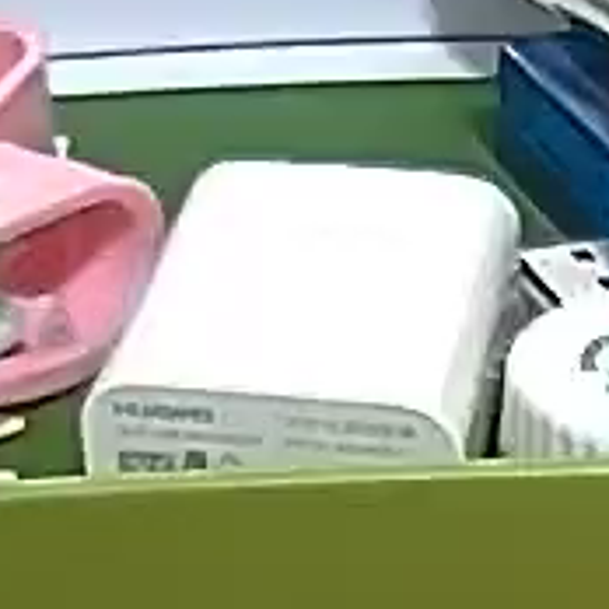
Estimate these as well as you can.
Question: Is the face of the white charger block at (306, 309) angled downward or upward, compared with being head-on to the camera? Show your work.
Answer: Normal (right, down, forward): [-0.03, -0.83, -0.55]
Result: upward

